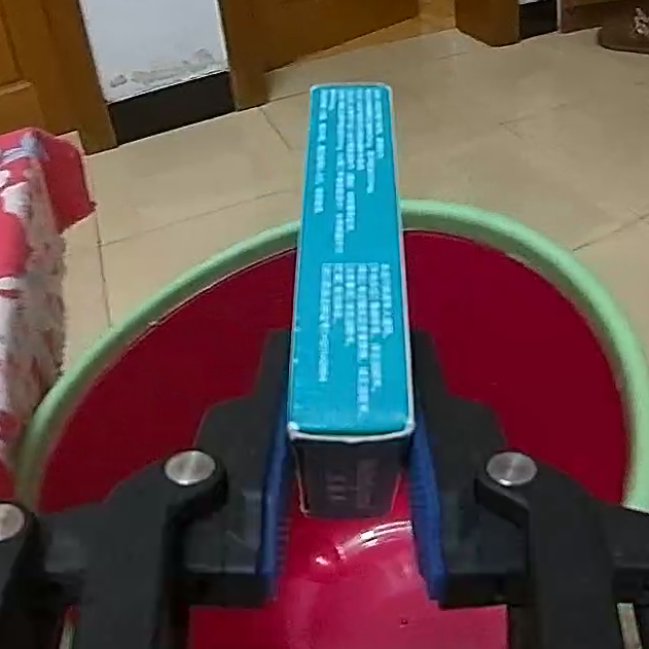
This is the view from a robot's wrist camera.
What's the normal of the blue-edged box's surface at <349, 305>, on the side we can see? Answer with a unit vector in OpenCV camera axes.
x=-0.03, y=-0.54, z=-0.84
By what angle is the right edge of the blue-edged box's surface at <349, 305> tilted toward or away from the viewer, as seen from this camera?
0°.
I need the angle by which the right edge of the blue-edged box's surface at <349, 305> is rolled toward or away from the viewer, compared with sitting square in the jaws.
0°.
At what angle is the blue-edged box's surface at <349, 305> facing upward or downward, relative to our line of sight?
35° upward.
